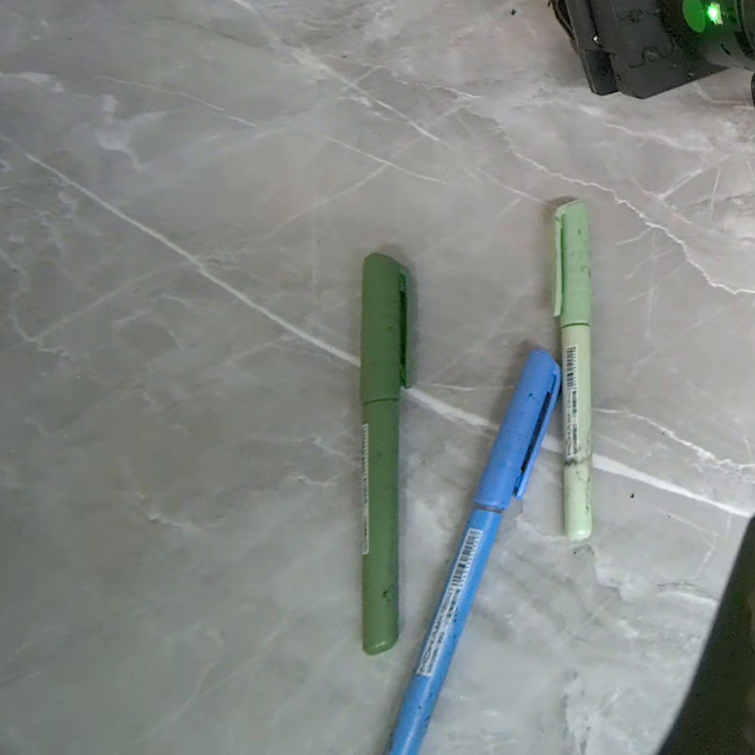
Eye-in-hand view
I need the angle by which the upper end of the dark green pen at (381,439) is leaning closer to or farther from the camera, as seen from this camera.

9 deg farther from the camera.

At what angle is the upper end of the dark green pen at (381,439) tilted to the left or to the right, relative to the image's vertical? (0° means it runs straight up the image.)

2 deg to the right.

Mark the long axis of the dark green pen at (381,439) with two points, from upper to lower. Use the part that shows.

(387,253) and (375,654)

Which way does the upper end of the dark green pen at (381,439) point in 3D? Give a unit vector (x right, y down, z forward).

[-0.04, -0.98, 0.22]

